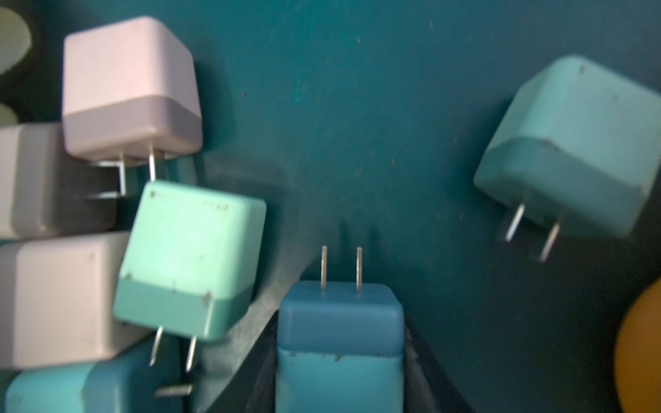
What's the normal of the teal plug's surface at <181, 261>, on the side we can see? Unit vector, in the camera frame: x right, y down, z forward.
x=-0.03, y=-0.06, z=-1.00
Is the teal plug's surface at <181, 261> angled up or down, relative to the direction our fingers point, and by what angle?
32° up.
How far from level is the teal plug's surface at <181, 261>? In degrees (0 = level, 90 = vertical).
2°.
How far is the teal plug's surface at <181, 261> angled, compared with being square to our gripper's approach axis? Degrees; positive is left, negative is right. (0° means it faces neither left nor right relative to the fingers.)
2
